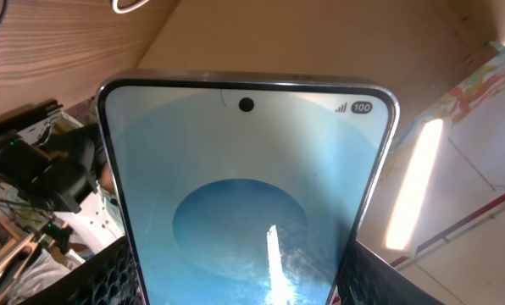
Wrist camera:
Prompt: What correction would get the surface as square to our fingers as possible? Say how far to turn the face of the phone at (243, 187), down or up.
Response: turn it up by 1 deg

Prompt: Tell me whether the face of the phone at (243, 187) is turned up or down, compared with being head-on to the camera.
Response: down

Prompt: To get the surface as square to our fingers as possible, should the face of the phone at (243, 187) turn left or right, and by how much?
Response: turn it right by 1 deg

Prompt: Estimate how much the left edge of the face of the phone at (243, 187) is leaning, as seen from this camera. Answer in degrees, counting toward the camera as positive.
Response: 0

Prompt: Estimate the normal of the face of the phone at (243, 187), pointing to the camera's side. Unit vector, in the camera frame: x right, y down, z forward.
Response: [0.03, 0.45, -0.89]

